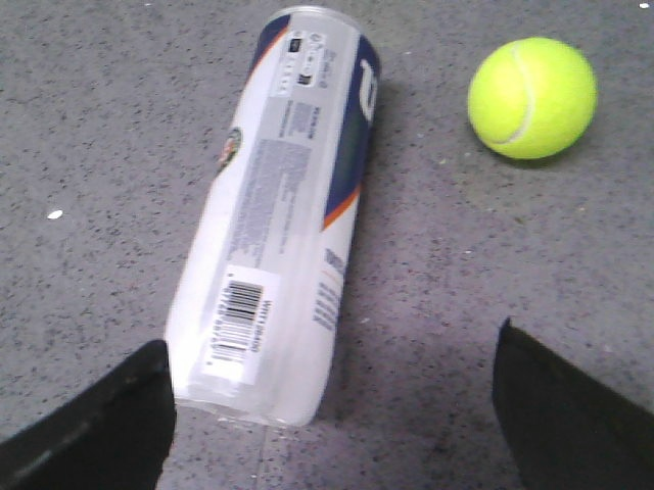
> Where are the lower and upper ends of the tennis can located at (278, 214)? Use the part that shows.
(229, 417) and (326, 8)
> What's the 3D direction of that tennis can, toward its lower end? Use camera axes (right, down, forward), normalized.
(-0.17, 0.90, -0.40)
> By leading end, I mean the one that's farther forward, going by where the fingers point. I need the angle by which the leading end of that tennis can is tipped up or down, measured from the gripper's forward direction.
up by 44°
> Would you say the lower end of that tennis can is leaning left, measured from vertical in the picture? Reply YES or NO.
YES
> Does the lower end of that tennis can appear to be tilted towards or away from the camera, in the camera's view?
towards
